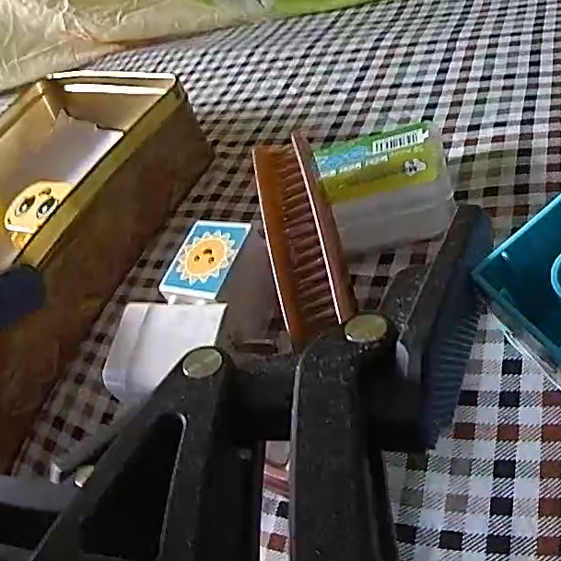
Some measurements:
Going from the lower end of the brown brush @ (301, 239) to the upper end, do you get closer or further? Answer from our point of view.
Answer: further
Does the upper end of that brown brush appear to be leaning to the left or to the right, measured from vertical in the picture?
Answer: left
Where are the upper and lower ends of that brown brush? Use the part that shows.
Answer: (280, 135) and (328, 340)
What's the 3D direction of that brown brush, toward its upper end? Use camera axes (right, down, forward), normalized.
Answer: [-0.18, -0.89, 0.42]
